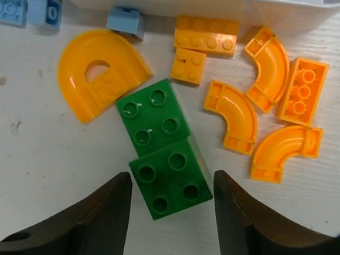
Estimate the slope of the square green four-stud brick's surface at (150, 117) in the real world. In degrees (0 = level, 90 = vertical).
5 deg
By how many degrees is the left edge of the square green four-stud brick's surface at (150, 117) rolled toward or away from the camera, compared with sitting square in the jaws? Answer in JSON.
{"direction": "away", "degrees": 5}
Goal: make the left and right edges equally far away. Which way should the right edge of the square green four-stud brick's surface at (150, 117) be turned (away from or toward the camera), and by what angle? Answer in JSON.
{"turn": "away", "degrees": 12}
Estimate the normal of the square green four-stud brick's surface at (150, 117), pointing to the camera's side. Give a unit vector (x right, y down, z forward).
(-0.14, 0.01, -0.99)
